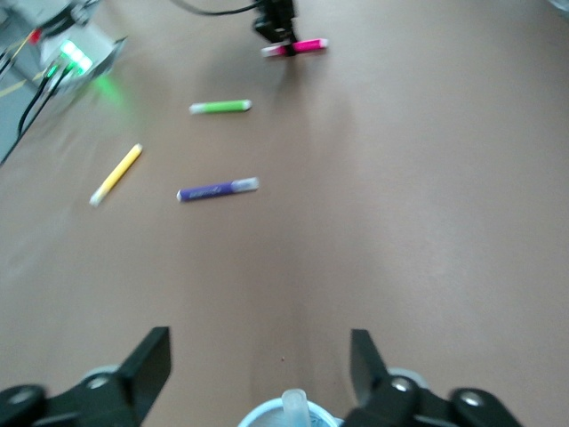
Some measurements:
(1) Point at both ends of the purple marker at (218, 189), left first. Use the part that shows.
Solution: (177, 196) and (258, 183)
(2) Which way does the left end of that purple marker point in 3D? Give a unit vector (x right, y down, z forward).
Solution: x=-0.93, y=0.12, z=0.35
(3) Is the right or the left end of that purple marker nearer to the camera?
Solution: right
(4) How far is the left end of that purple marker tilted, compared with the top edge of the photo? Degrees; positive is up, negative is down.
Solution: -9
